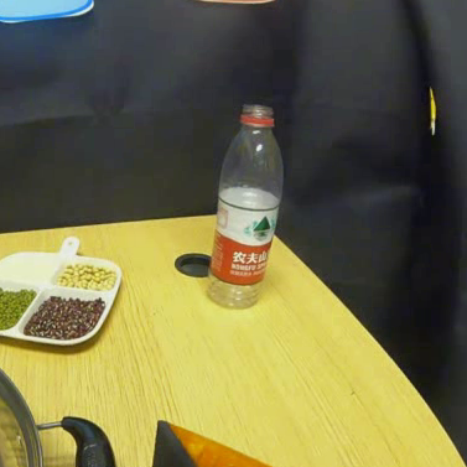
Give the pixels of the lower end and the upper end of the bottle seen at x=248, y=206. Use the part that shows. x=232, y=307 and x=254, y=105
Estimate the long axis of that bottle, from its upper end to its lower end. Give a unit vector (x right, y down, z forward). (-0.12, 0.96, 0.24)
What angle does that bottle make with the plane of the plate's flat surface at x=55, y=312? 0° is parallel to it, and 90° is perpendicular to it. 75°
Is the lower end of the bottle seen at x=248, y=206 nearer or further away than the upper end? further away
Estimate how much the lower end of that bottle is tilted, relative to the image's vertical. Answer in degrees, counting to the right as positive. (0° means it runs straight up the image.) -6
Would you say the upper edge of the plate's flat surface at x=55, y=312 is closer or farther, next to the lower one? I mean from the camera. farther
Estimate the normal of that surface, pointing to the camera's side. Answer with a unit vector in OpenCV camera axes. (0.11, -0.87, -0.48)
